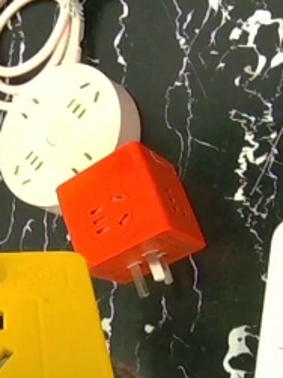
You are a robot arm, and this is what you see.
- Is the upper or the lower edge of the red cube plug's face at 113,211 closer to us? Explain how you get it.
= Normal (right, down, forward): x=-0.44, y=-0.25, z=-0.87
Result: The lower edge
